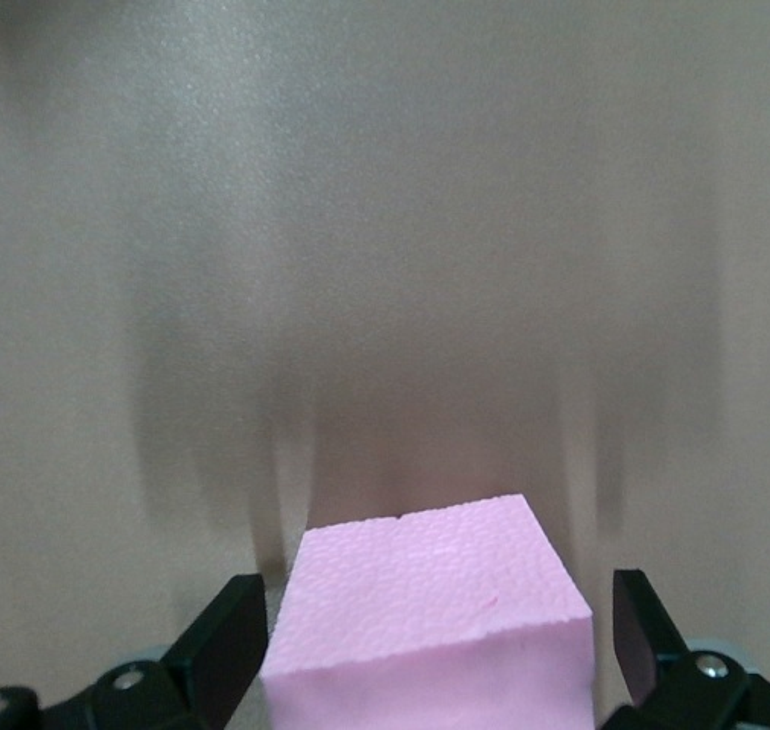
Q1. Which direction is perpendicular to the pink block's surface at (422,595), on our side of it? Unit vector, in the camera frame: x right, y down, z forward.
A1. (-0.13, -0.98, -0.18)

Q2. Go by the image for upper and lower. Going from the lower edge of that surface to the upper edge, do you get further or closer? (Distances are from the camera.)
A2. further

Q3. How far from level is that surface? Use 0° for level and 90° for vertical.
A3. 88 deg

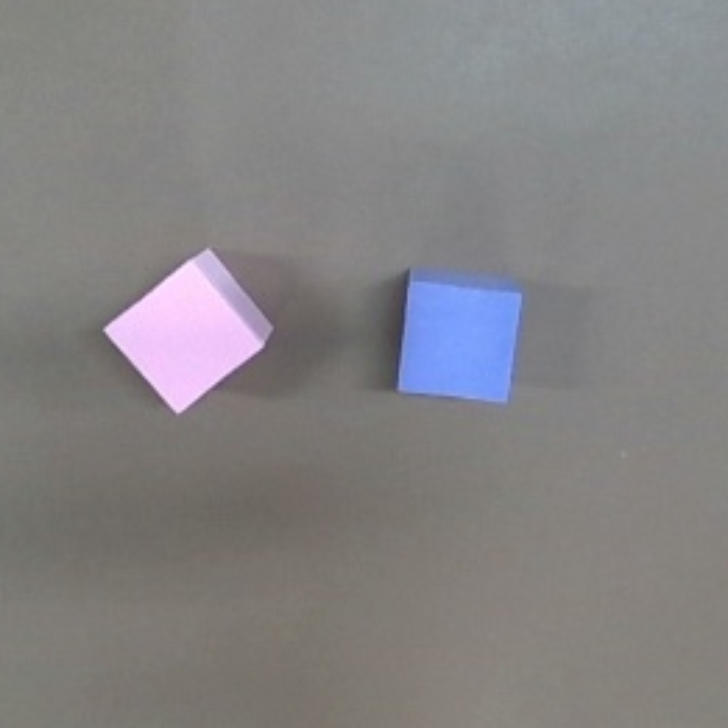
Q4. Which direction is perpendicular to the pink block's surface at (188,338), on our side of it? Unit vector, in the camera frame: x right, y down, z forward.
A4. (-0.04, 0.19, -0.98)

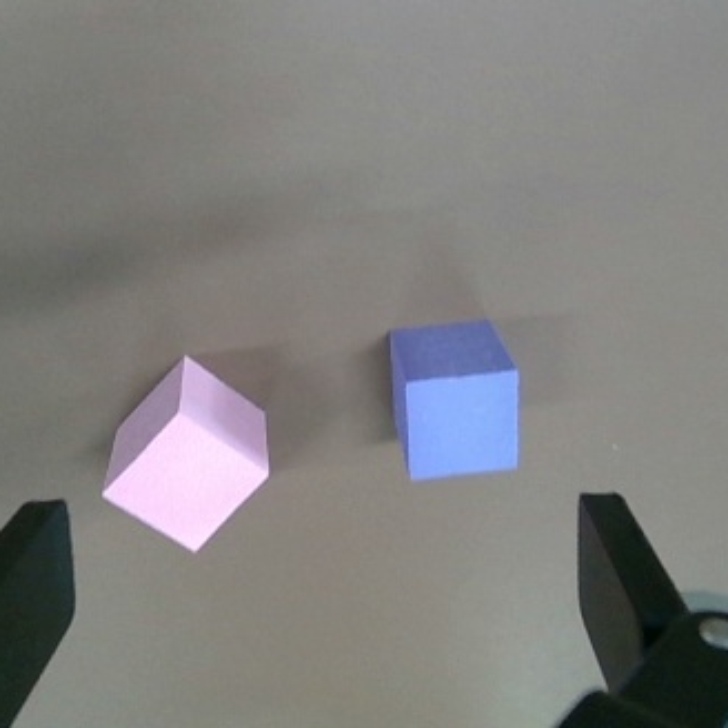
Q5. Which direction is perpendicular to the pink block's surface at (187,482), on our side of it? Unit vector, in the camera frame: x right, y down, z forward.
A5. (0.11, 0.44, -0.89)

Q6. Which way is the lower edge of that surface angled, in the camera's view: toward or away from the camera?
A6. away from the camera

